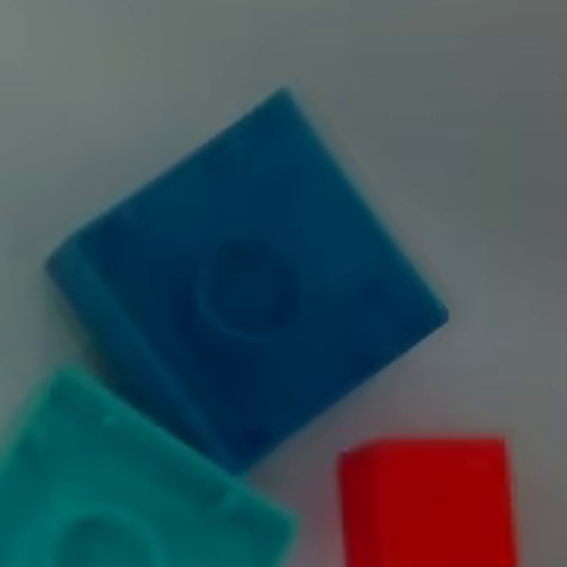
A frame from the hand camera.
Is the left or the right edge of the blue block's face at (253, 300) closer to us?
Left
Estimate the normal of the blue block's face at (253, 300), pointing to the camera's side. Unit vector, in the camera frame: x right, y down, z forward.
[0.39, -0.21, -0.90]
